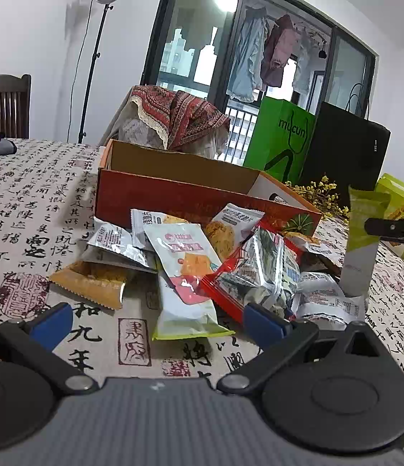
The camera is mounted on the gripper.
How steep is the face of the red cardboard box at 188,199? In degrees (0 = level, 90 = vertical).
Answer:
87 deg
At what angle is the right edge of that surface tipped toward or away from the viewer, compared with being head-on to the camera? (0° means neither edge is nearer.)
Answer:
away from the viewer by 12 deg
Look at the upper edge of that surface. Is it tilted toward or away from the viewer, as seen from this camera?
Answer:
toward the viewer
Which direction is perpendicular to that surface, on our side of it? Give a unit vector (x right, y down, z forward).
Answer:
(0.23, 0.53, -0.82)
